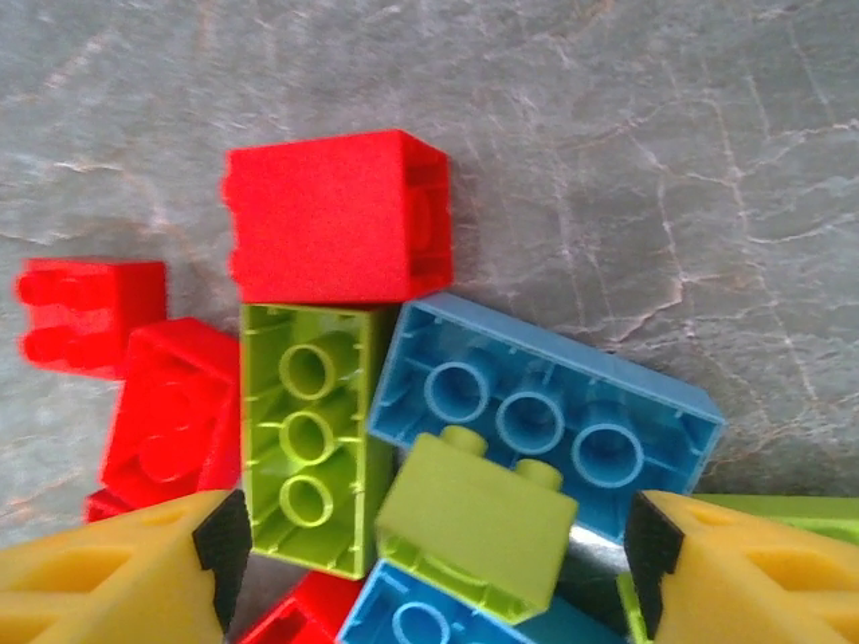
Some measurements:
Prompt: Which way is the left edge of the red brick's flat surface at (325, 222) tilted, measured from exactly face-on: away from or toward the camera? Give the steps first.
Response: Normal (right, down, forward): [-0.30, 0.17, -0.94]
Result: away

